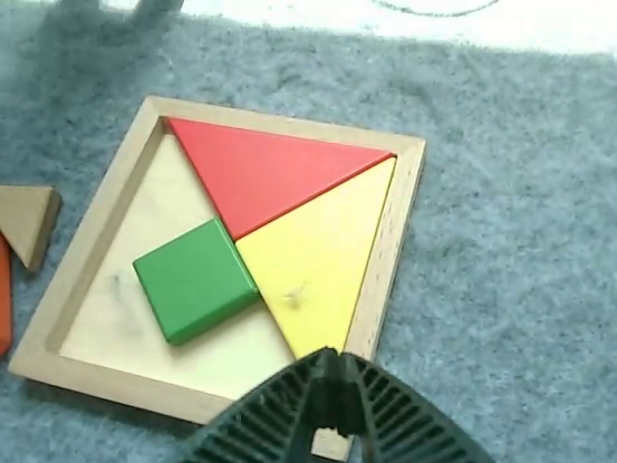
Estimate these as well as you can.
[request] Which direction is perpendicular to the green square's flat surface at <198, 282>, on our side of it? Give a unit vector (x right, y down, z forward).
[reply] (-0.20, -0.45, -0.87)
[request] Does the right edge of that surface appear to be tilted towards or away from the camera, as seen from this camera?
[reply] towards
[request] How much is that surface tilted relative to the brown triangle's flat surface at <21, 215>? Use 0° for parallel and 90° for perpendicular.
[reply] 5°
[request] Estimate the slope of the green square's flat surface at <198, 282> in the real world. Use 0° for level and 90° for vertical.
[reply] 1°
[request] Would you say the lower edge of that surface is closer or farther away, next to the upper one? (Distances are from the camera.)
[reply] closer
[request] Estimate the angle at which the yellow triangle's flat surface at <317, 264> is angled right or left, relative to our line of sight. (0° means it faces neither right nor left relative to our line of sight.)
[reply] 10° left
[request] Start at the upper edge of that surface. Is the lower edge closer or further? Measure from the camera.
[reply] closer
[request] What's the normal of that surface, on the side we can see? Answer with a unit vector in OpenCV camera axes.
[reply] (-0.18, -0.46, -0.87)
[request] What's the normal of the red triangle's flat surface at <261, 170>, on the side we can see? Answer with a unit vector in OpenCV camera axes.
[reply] (-0.19, -0.48, -0.85)
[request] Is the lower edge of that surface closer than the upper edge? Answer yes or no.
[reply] yes
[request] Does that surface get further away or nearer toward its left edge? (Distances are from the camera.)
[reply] further away
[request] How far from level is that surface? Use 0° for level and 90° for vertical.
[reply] 0°
